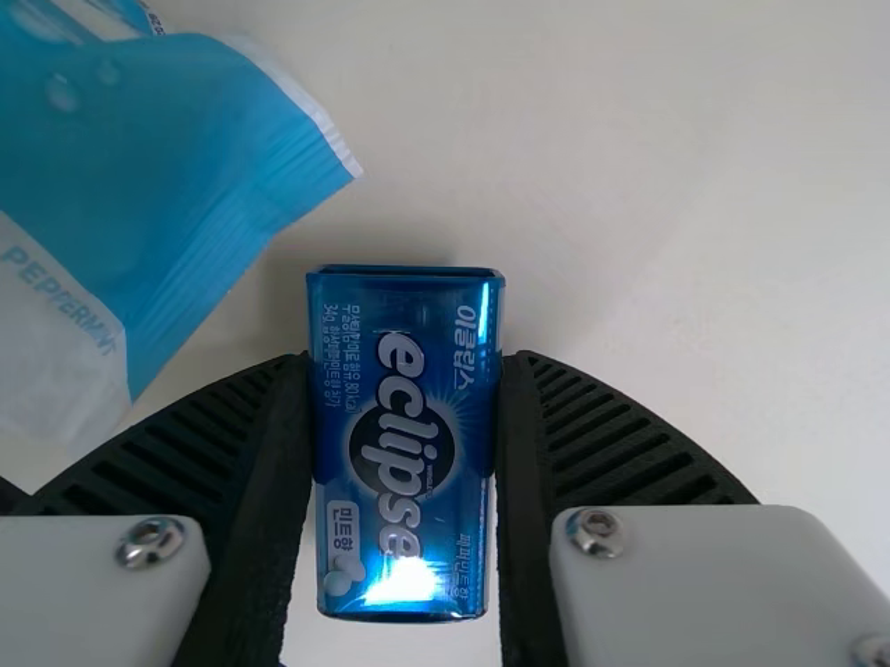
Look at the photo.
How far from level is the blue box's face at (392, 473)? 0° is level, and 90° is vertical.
2 deg.

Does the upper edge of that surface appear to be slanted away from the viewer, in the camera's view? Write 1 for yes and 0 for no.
0

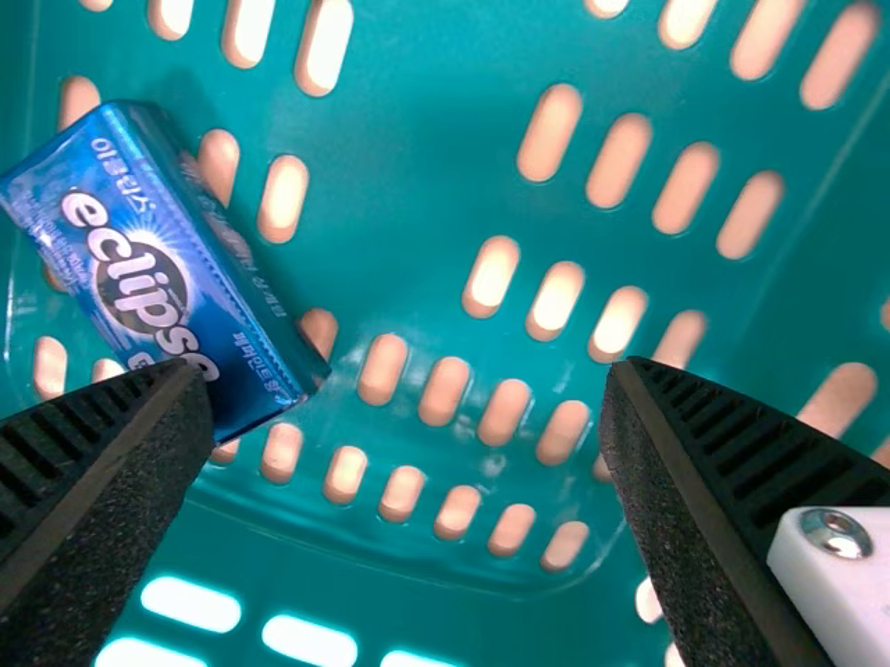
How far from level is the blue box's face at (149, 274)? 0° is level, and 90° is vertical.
1 deg.

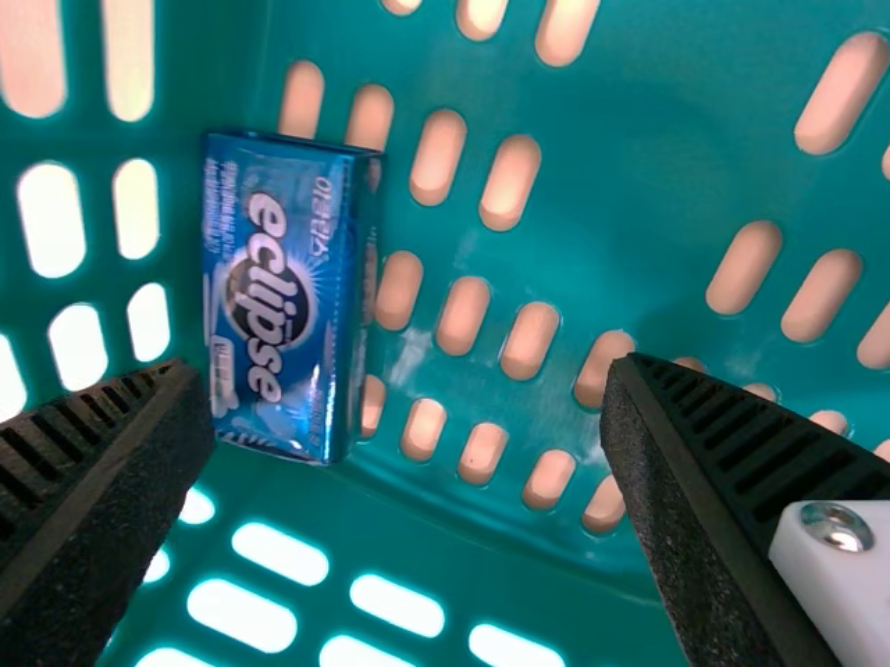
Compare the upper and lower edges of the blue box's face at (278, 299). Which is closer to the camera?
The upper edge.

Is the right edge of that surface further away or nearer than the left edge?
Nearer.

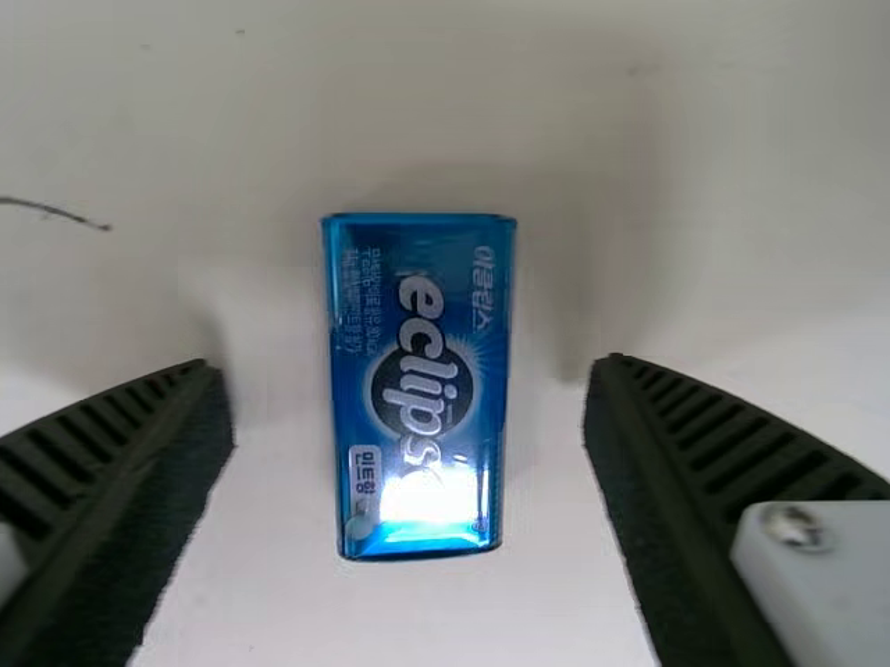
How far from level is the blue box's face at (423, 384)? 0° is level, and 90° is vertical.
2 deg.

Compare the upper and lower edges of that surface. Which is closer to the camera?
The upper edge.

